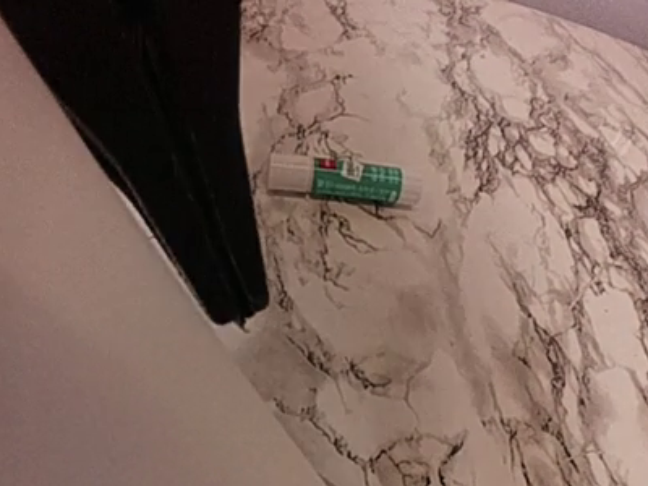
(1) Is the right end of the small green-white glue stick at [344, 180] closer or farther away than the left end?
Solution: Farther away
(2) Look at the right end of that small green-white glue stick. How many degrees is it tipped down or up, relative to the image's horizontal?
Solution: Down by 6 deg
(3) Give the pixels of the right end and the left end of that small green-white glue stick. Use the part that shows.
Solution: [421, 188] and [268, 173]
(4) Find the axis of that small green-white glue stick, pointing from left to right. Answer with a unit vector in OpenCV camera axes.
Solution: x=0.99, y=0.07, z=0.15
